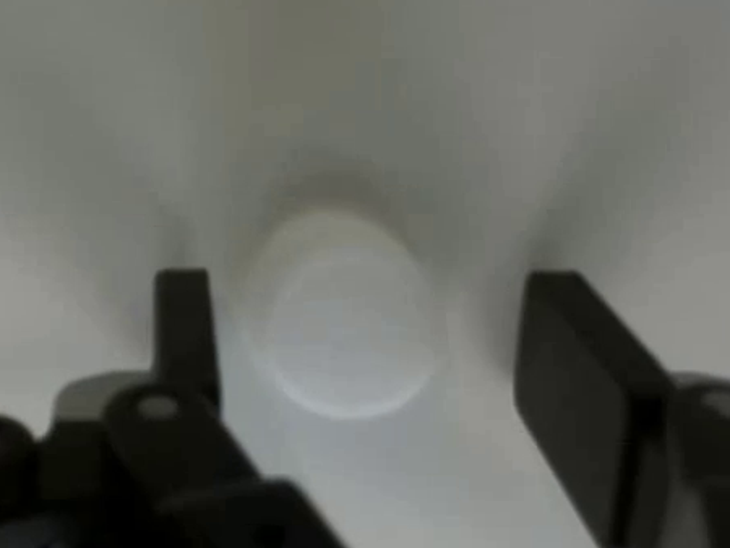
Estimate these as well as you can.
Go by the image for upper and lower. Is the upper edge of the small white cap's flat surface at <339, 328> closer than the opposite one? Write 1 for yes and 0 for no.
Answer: 1
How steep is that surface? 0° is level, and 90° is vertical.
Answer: 5°
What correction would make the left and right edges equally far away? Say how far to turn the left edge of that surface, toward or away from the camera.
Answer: turn it away from the camera by 2°
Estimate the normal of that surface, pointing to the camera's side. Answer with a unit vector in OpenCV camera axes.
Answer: [0.05, 0.33, -0.94]
